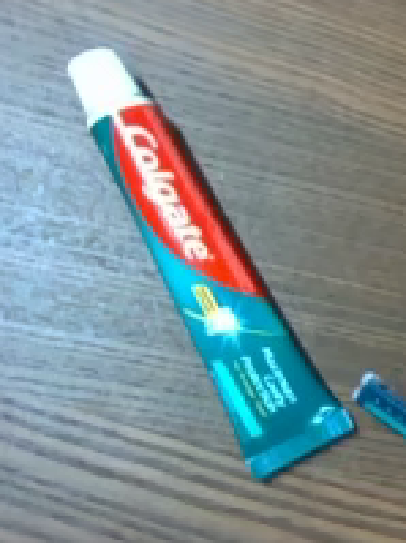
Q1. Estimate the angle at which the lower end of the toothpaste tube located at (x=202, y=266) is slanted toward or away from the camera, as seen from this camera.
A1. toward by 12°

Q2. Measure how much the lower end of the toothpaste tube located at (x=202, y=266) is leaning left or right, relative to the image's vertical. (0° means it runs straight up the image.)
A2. right by 28°

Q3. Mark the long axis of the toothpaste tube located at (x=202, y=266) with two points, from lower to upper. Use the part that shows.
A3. (x=305, y=459) and (x=89, y=51)

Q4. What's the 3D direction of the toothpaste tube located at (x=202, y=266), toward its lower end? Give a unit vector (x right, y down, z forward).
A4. [0.42, 0.88, -0.20]

